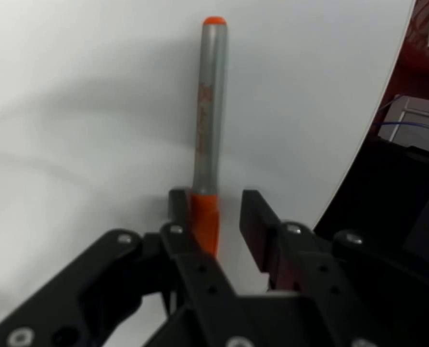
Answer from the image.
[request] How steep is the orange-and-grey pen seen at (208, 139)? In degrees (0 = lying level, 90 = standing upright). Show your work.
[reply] Ends: lower (202, 254); upper (215, 16)
Axis, upper to lower (right, down, forward): [-0.06, 0.96, 0.29]
Up: [0.30, 0.33, -0.90]
Result: 2°
